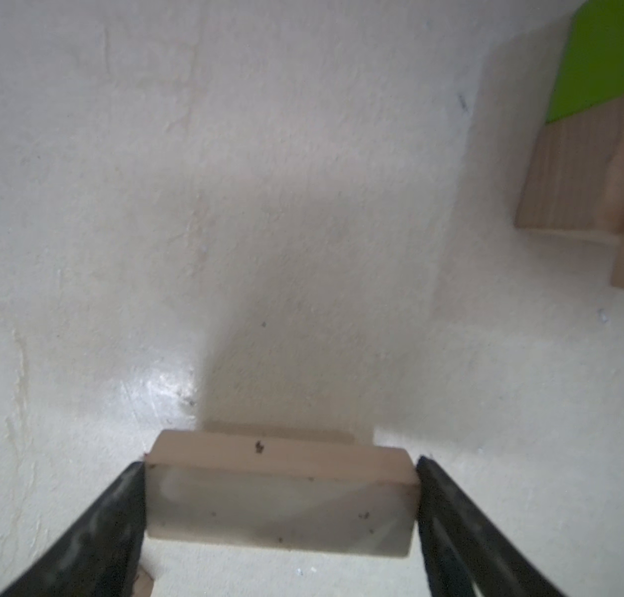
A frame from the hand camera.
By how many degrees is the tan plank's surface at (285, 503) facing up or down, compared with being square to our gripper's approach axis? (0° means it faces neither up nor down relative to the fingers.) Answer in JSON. {"direction": "up", "degrees": 15}
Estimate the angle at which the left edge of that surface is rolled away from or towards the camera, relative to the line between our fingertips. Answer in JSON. {"direction": "away", "degrees": 1}
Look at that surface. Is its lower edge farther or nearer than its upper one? Farther
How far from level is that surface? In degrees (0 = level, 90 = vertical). 2 deg
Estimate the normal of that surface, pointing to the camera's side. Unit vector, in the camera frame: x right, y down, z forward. [0.08, 0.21, -0.97]
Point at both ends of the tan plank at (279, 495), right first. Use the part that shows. (421, 506) and (139, 484)
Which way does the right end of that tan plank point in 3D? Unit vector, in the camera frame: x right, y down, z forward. [0.99, 0.08, 0.10]
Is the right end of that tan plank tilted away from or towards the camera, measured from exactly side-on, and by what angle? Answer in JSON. {"direction": "away", "degrees": 3}
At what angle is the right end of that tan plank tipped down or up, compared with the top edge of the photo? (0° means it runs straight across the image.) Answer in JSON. {"direction": "down", "degrees": 4}
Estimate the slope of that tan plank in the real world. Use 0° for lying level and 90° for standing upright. 2 deg
